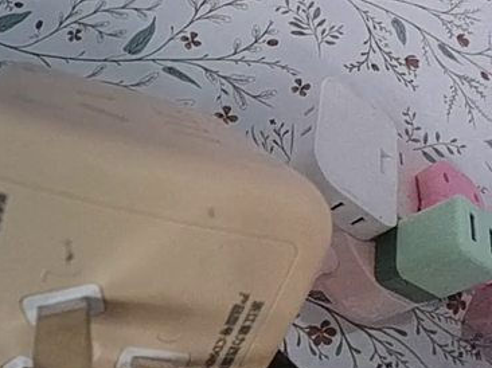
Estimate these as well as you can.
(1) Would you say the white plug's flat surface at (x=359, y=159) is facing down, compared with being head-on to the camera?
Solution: No
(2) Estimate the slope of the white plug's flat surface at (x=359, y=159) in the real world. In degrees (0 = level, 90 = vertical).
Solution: 33°
